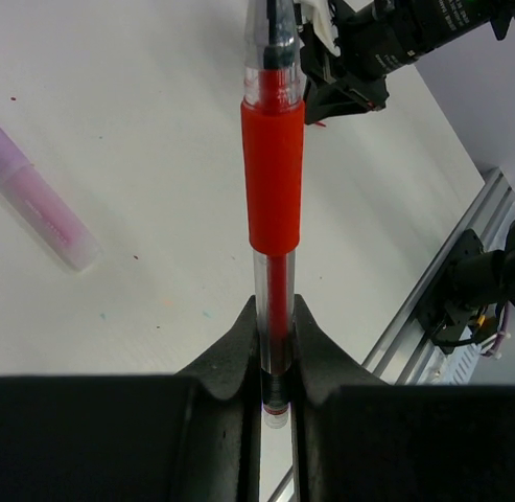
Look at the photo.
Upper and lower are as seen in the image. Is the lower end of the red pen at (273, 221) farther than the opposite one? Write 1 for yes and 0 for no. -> 1
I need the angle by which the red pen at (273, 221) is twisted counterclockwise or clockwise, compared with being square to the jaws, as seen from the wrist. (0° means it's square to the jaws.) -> 0°
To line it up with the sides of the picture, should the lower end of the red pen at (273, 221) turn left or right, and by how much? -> turn it 1° left
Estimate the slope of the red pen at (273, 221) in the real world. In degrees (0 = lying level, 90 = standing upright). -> 46°
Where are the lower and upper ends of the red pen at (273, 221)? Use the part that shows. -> (276, 426) and (270, 0)
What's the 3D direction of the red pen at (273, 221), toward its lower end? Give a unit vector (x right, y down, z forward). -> (0.04, 0.74, 0.67)
